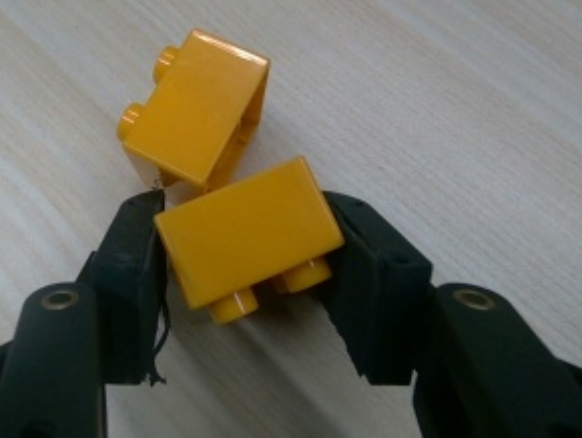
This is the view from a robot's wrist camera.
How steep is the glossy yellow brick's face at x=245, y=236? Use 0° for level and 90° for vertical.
7°

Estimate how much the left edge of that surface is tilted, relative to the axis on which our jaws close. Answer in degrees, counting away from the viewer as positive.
1

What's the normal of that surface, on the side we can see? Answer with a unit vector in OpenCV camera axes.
[0.19, -0.10, -0.98]

